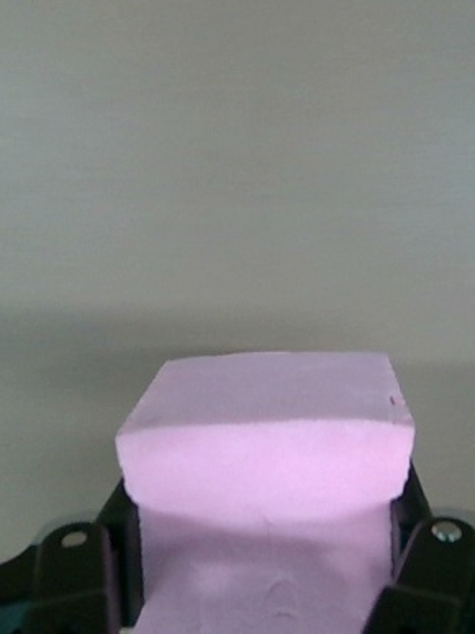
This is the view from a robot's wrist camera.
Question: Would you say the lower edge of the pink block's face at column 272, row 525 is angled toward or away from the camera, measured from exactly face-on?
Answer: away

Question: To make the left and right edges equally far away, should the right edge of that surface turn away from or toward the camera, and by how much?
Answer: turn it away from the camera by 5°

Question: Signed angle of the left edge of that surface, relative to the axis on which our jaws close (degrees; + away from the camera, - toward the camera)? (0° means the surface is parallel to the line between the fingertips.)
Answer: 2

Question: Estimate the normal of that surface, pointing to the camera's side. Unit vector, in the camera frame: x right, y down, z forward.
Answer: [-0.14, 0.16, -0.98]

